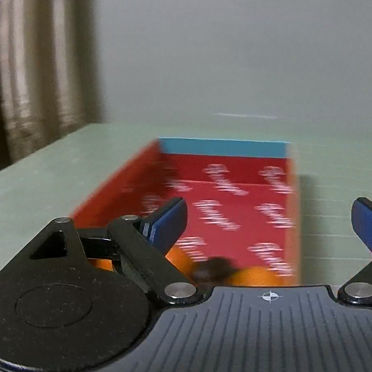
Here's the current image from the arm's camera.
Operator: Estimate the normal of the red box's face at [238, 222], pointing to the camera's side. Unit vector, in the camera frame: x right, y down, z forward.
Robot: (-0.10, -0.88, -0.47)
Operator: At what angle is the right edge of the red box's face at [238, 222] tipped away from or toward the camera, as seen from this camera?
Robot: 4 degrees toward the camera
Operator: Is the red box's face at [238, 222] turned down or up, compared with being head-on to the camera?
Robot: up
